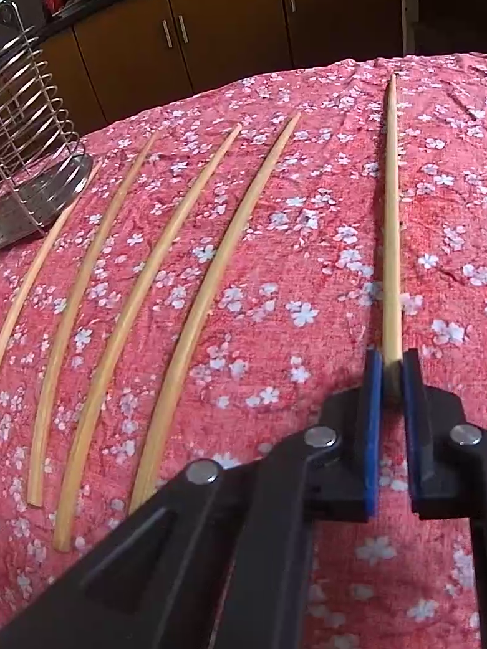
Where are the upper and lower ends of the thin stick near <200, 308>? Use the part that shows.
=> <298, 112> and <138, 514>
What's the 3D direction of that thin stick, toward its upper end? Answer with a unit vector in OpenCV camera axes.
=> [0.30, -0.85, 0.43]
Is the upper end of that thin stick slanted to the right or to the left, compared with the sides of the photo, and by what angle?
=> 22° right
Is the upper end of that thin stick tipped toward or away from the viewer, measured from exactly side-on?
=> Away
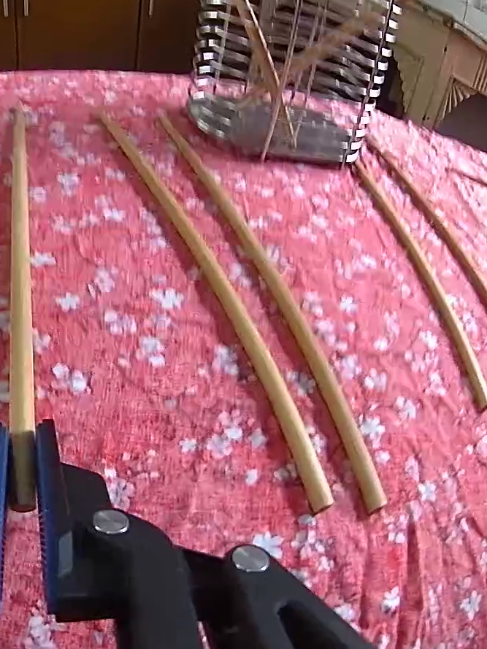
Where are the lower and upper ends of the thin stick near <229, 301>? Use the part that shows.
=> <327, 507> and <102, 111>
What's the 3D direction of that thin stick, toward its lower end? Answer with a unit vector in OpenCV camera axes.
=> [0.44, 0.76, -0.49]
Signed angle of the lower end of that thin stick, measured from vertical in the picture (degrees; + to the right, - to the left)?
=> 30
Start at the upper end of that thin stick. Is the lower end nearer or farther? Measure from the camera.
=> Nearer
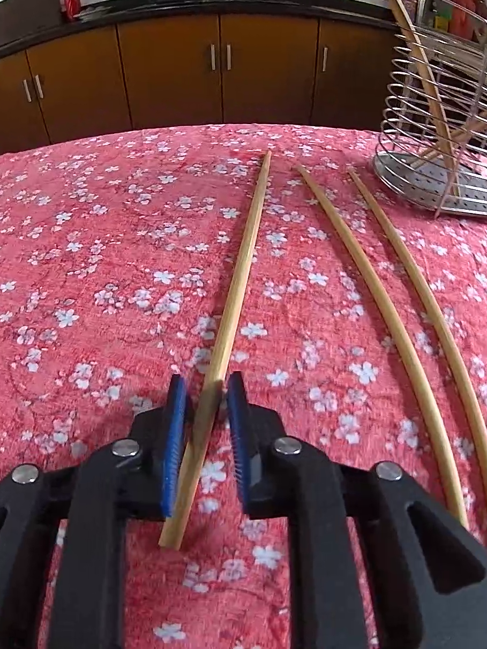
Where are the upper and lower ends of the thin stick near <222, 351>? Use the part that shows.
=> <268, 150> and <168, 548>
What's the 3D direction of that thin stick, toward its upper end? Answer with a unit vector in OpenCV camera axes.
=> [0.17, -0.82, 0.55]
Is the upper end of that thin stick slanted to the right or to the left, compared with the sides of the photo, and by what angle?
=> 14° right
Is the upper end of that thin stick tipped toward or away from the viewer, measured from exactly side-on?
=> Away
